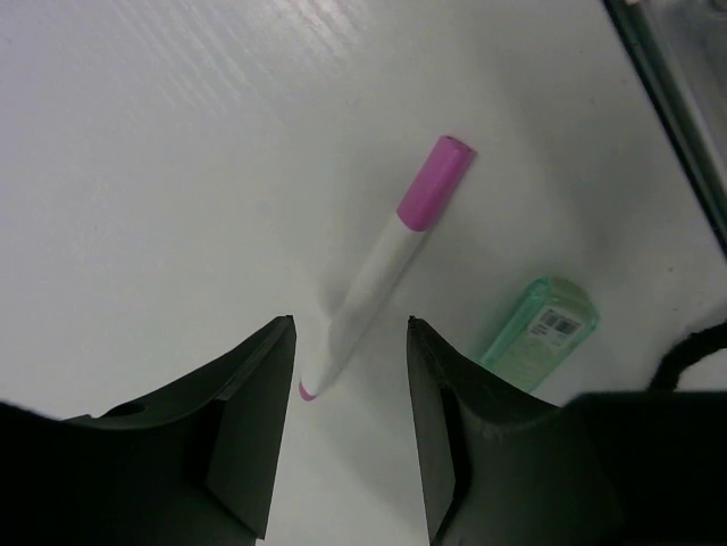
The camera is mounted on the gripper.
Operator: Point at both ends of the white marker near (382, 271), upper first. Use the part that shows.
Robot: (457, 140) and (307, 401)
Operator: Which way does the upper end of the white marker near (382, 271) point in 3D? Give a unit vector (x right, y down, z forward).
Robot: x=0.41, y=-0.75, z=-0.51
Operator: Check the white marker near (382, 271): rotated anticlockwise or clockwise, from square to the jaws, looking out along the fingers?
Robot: Clockwise.
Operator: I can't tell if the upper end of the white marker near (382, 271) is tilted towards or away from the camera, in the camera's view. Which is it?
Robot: Towards.
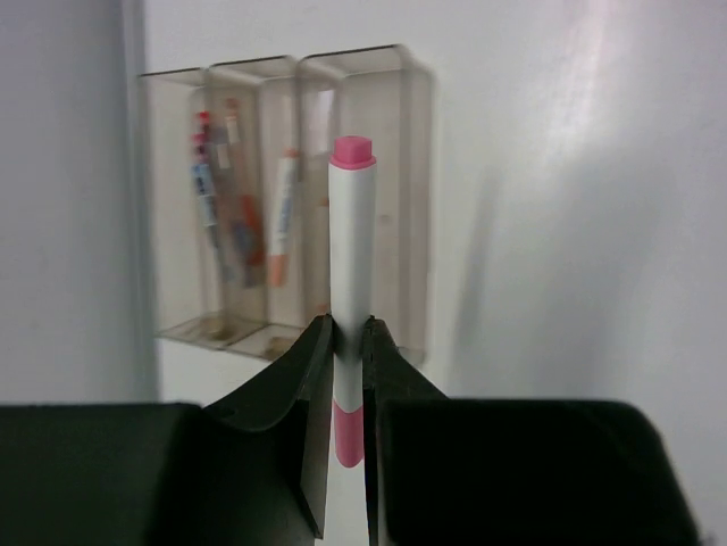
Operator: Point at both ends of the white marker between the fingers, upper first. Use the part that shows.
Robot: (355, 136) and (347, 466)
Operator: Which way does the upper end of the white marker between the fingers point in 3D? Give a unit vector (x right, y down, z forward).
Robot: x=0.03, y=-0.90, z=-0.44
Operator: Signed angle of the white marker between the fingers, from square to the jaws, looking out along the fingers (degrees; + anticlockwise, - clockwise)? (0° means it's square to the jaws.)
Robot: -3
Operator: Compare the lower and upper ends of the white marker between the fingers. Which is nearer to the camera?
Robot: Upper.
